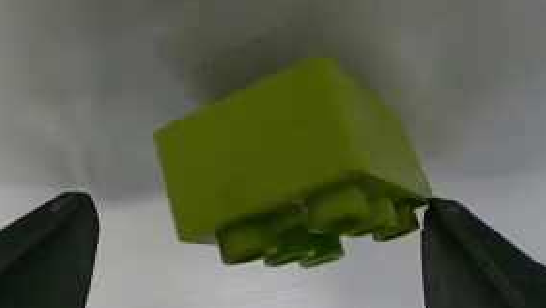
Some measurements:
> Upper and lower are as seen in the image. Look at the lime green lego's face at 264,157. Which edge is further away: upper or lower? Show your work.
Normal (right, down, forward): x=-0.41, y=-0.16, z=-0.90
Result: Upper.
